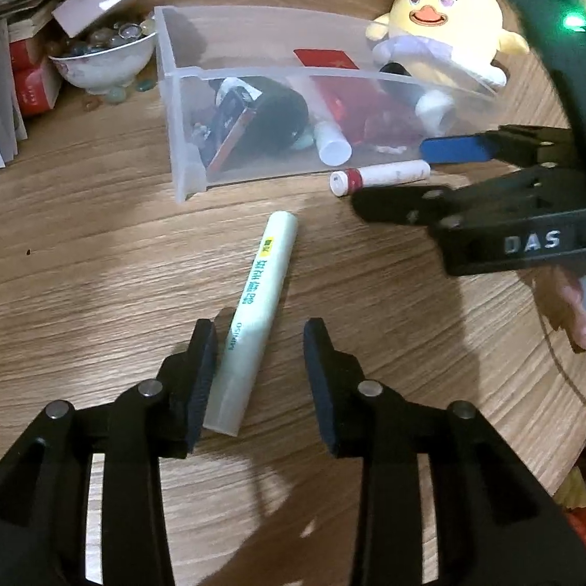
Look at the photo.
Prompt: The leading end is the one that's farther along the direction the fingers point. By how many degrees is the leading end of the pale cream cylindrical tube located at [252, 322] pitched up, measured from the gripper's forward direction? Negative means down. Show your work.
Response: Ends: upper [286, 211]; lower [216, 431]
Axis, lower to upper (right, down, forward): x=0.22, y=-0.85, z=0.47
Fingers: x=-0.11, y=-0.40, z=0.91
Result: 39

